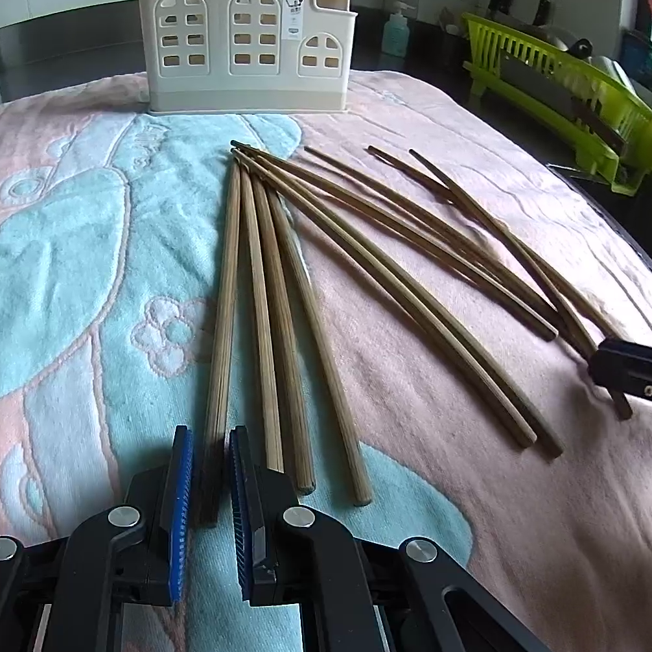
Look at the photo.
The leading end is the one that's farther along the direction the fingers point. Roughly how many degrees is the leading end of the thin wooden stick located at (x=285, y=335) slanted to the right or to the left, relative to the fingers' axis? 0°
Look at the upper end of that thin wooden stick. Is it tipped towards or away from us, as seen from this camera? away
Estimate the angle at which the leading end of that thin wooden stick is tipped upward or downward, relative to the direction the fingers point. up by 36°
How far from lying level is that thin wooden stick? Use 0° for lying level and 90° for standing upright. 0°
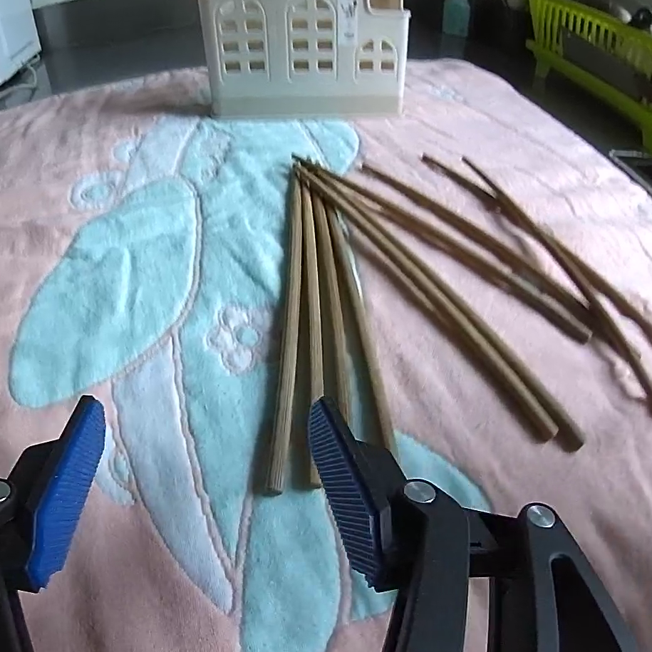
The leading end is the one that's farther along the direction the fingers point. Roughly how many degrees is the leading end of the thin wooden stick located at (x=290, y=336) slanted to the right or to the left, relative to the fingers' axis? right by 12°
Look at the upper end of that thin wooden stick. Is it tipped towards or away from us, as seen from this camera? away
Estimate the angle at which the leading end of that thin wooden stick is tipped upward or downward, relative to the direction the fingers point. up by 31°
